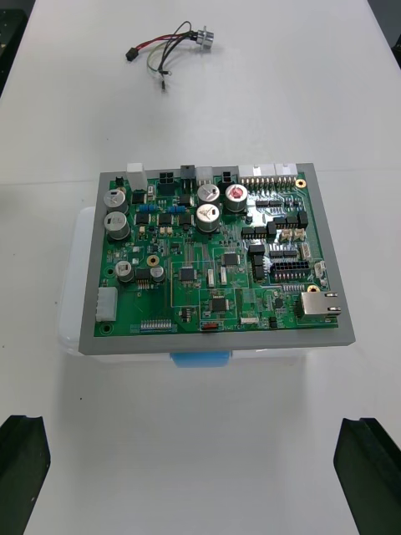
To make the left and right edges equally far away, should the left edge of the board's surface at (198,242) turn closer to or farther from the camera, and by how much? Turn it 2° closer to the camera.
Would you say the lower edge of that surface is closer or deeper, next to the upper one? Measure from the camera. Closer.
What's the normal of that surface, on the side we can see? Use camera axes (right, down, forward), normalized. (-0.03, -0.42, -0.91)
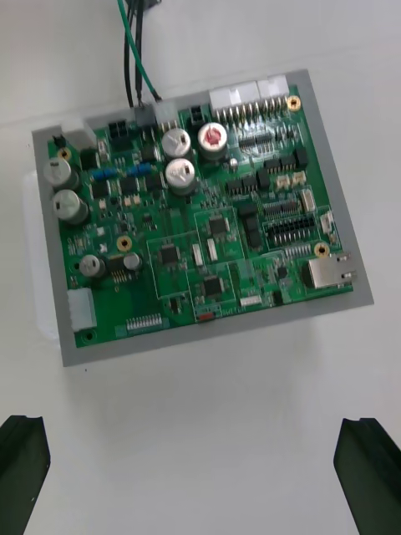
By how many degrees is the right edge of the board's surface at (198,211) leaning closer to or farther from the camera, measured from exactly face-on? 4° closer to the camera.
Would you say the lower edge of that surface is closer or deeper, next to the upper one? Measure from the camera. Closer.
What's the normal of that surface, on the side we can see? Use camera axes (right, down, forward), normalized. (-0.05, -0.11, -0.99)
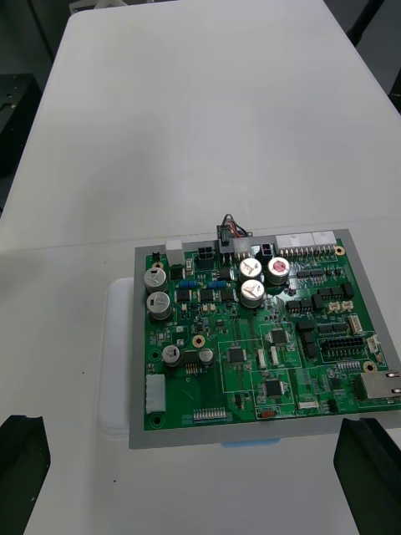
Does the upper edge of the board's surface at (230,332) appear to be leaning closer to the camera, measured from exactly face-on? No.
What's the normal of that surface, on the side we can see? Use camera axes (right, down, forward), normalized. (-0.05, -0.51, -0.86)
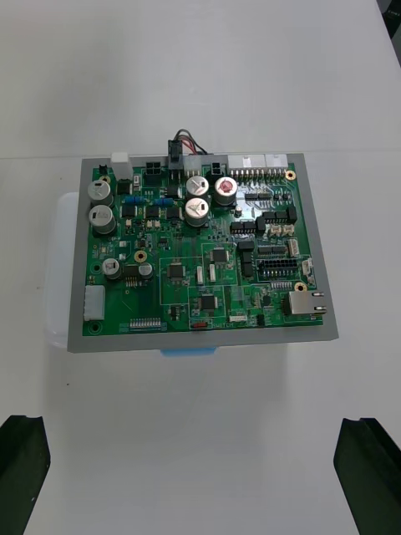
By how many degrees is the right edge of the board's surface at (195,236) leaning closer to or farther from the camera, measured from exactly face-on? 1° farther from the camera.
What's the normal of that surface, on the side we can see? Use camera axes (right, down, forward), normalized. (0.04, -0.32, -0.95)
